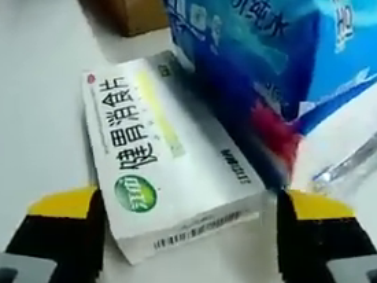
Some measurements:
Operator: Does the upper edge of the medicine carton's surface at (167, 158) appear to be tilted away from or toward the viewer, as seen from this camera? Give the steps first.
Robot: Normal (right, down, forward): [-0.03, -0.65, -0.76]
Result: away
